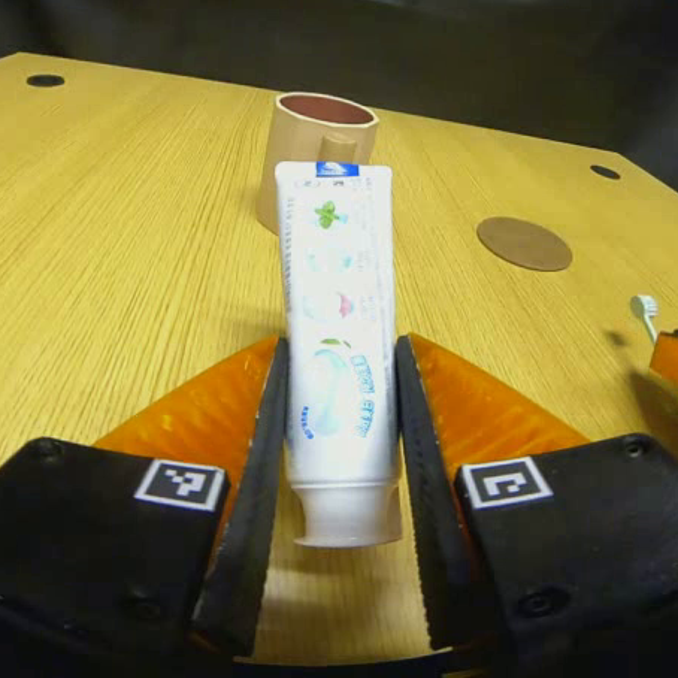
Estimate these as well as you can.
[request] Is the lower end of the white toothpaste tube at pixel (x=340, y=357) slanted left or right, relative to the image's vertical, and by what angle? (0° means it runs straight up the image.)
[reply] right by 3°
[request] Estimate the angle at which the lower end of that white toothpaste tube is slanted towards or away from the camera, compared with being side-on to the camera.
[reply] towards by 2°
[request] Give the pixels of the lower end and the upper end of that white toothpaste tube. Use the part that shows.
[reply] (x=350, y=546) and (x=331, y=162)
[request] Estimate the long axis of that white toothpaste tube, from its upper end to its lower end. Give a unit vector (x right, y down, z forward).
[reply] (0.04, 1.00, -0.08)
